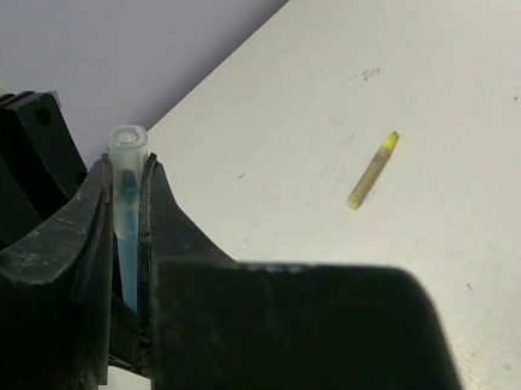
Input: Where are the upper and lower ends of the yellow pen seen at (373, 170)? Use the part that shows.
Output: (396, 132) and (350, 207)
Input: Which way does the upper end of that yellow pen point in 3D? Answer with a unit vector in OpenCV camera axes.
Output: x=0.54, y=-0.78, z=0.32
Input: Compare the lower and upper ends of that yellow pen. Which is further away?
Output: the upper end
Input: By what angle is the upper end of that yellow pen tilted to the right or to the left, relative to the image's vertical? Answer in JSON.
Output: {"direction": "right", "degrees": 31}
